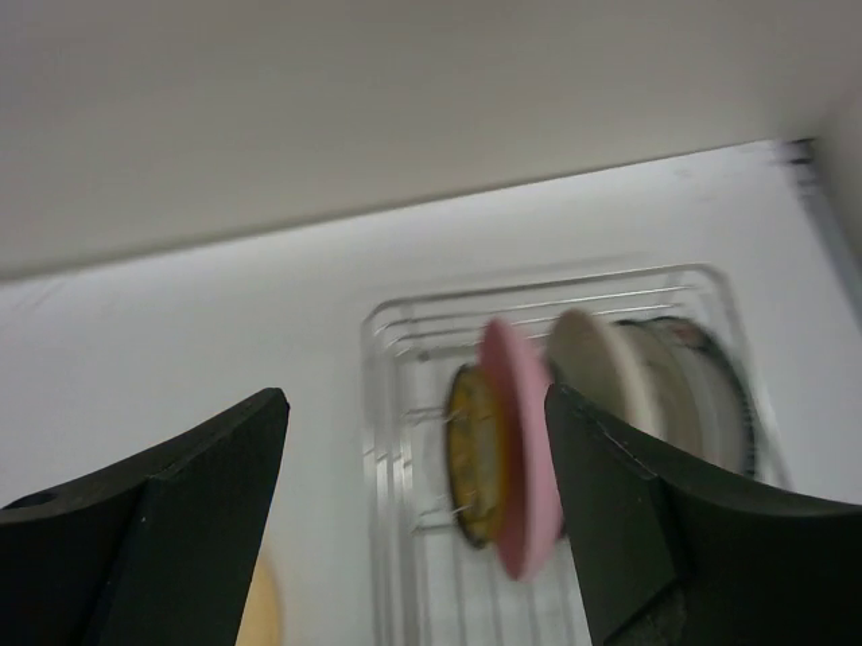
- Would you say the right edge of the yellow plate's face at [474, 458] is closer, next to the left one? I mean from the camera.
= Yes.
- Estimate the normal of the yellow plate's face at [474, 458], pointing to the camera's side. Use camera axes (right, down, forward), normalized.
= (-0.96, 0.03, -0.27)
